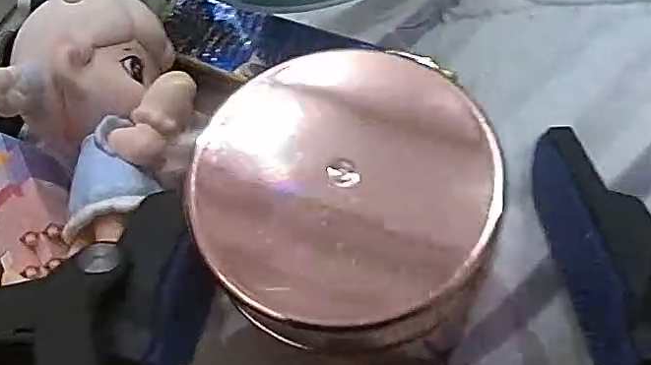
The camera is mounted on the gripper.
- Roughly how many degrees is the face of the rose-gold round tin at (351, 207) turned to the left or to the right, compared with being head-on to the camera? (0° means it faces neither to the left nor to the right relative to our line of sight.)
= 6 degrees left
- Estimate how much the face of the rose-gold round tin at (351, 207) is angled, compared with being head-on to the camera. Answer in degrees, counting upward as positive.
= 17
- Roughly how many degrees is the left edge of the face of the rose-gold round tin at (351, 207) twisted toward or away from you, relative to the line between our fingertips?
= 3 degrees away
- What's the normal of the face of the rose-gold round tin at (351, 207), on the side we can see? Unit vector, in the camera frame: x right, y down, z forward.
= [-0.14, -0.33, -0.94]
